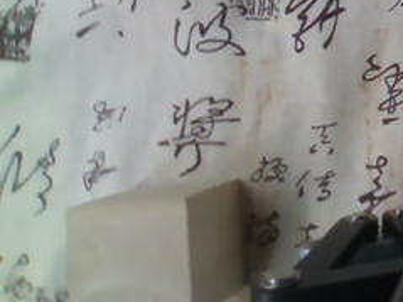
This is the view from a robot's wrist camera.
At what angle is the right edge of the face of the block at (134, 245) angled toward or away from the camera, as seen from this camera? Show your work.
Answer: Normal (right, down, forward): (-0.41, 0.08, -0.91)
Result: 28° toward the camera
